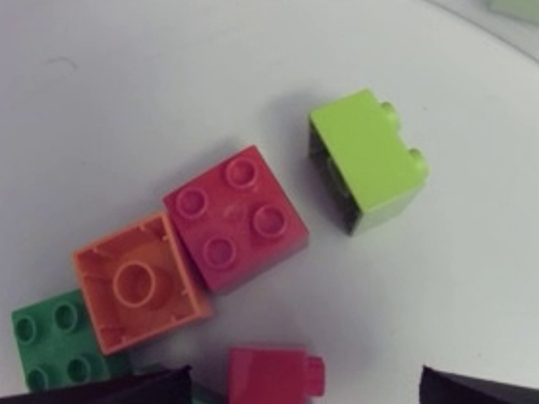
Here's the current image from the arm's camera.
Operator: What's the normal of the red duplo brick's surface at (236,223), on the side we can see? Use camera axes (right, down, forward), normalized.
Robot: (-0.10, -0.28, -0.95)
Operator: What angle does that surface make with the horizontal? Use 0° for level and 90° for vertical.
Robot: 2°
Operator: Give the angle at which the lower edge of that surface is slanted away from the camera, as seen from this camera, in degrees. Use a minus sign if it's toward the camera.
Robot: -14
